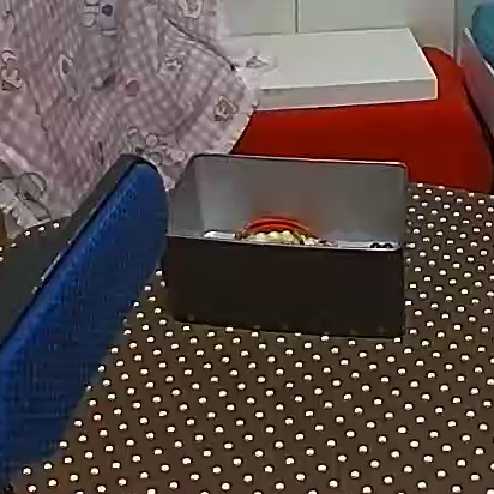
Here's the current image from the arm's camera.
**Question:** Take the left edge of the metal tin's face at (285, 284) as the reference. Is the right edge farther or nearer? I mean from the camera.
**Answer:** Nearer.

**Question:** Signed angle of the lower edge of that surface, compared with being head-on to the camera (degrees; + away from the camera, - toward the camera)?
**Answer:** 42

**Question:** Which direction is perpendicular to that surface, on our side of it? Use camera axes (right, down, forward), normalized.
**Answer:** x=-0.21, y=0.61, z=-0.76

